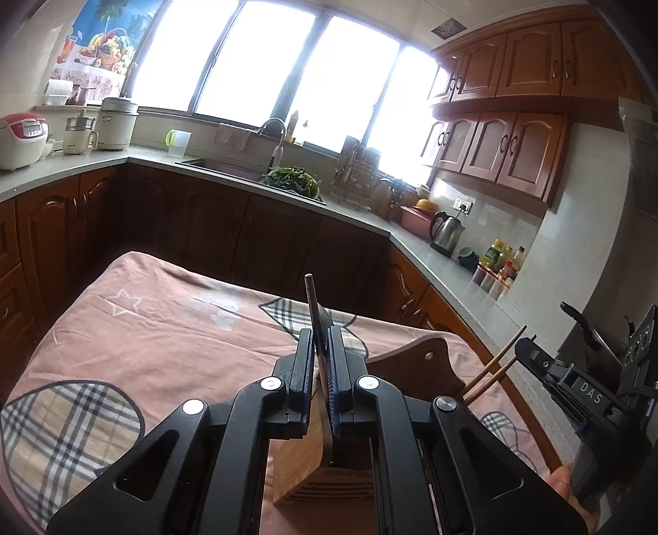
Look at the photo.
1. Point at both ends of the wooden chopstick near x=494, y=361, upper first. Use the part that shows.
x=526, y=325 and x=460, y=394
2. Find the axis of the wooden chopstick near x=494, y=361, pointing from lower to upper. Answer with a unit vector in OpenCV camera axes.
x=0.72, y=-0.69, z=-0.09
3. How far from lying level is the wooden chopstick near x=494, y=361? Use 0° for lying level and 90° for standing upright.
62 degrees.
